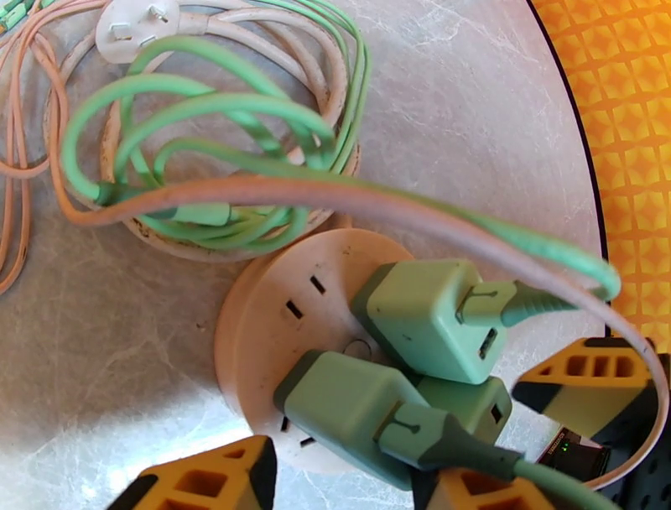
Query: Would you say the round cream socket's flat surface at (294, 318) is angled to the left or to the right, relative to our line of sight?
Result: right
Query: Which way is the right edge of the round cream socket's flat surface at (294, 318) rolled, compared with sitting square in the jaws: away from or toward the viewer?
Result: away
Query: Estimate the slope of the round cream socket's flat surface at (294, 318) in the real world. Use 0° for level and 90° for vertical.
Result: 4°
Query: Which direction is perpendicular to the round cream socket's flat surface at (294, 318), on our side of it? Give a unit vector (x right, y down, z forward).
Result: [0.47, -0.07, -0.88]
